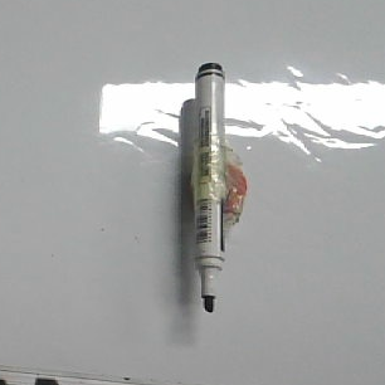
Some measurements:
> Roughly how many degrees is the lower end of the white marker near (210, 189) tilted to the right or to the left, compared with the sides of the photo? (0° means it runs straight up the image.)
1 deg left
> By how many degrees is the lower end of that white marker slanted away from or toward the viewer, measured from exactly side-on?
24 deg toward
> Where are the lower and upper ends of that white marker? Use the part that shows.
(208, 311) and (212, 63)
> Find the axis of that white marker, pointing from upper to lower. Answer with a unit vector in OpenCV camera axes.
x=-0.01, y=0.92, z=-0.39
